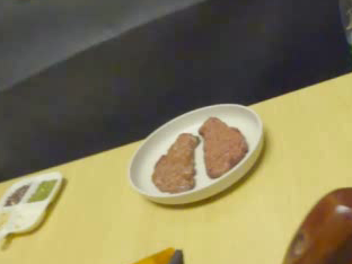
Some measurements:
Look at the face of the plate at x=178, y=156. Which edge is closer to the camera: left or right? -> Right
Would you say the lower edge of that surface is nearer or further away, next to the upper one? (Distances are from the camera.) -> Nearer
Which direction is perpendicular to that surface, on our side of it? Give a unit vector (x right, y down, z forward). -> [-0.46, -0.76, -0.46]
